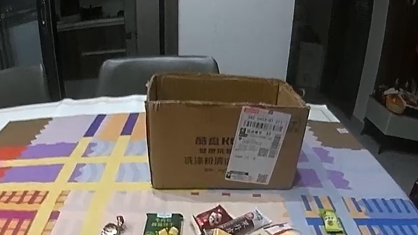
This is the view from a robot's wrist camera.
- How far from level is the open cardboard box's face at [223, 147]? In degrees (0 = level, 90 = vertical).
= 88°
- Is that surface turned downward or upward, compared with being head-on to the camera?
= down
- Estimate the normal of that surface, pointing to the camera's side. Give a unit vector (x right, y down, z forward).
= x=0.08, y=0.41, z=-0.91
